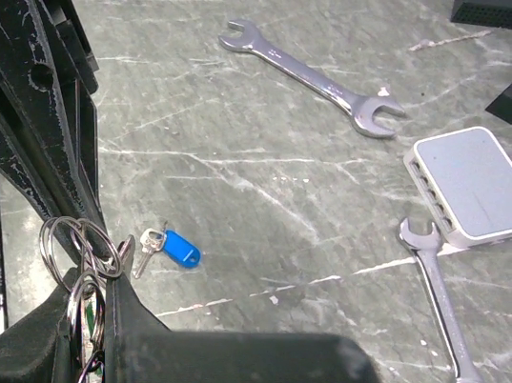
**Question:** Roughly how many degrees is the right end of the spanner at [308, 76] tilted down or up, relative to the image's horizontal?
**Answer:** 31 degrees down

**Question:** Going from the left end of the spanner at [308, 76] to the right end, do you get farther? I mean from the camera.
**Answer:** No

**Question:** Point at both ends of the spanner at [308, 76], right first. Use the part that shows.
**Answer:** [398, 131] and [225, 26]

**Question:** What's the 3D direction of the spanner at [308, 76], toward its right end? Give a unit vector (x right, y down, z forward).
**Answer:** x=0.76, y=0.62, z=-0.21

